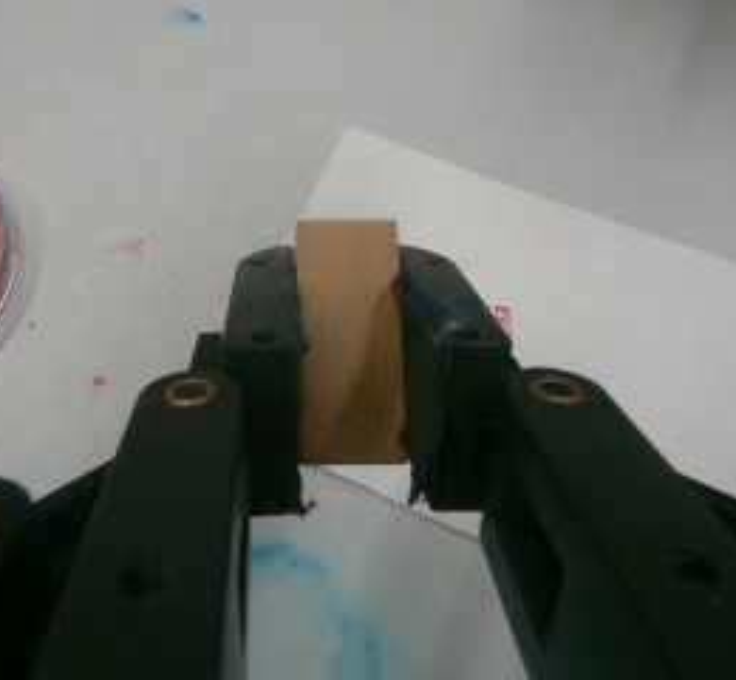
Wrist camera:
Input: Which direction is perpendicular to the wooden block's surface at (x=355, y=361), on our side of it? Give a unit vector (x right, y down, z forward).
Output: (0.11, -0.02, -0.99)
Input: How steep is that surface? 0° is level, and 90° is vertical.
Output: 20 degrees
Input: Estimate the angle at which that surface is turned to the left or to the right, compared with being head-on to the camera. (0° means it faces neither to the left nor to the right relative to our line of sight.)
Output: 5 degrees to the right
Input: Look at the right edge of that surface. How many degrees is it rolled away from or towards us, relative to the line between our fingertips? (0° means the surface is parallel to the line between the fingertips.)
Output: 1 degree away from us
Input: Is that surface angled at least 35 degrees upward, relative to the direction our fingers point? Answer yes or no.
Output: no
